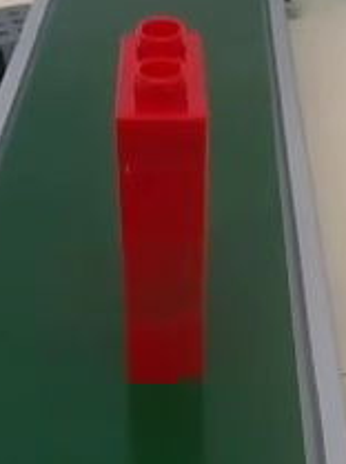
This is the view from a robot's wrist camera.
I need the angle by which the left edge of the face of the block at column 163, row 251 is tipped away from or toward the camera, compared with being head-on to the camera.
toward by 1 deg
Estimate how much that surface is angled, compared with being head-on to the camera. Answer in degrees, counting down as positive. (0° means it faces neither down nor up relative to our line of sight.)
38
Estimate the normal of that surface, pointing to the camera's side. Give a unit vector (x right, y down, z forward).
[0.02, 0.59, -0.80]
